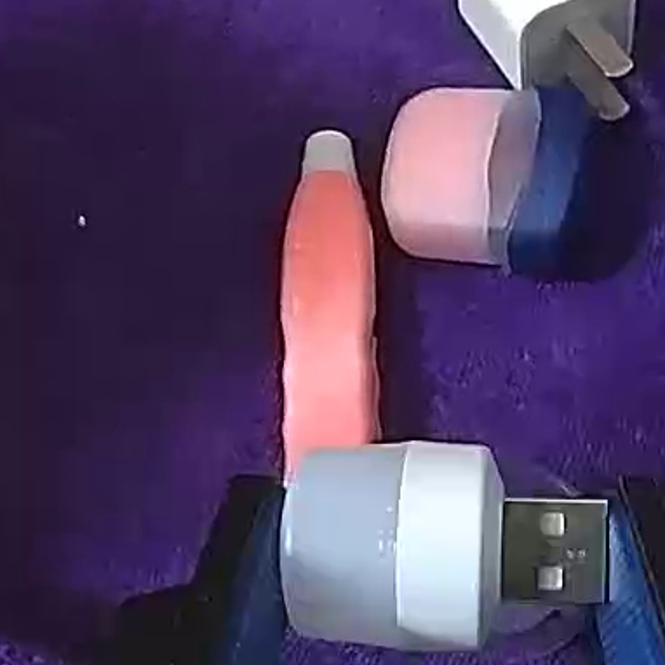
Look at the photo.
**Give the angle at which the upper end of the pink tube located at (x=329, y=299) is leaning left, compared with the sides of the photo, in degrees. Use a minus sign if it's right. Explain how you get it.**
Ends: upper (x=334, y=131); lower (x=327, y=468)
Result: -1

